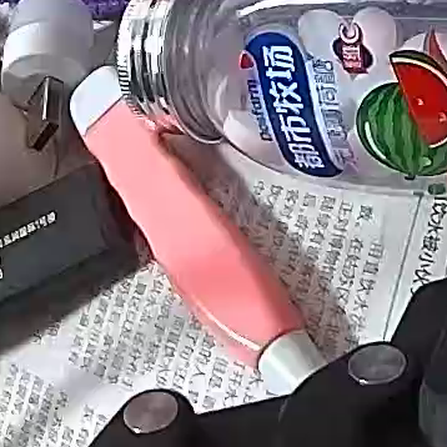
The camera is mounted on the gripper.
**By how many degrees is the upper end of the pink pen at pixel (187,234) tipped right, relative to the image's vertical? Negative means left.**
-37

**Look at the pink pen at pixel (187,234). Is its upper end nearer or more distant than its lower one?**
More distant

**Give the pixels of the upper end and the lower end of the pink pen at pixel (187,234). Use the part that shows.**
(81,79) and (307,377)

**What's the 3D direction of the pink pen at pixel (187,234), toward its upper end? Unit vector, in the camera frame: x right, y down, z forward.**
(-0.54, -0.63, 0.56)

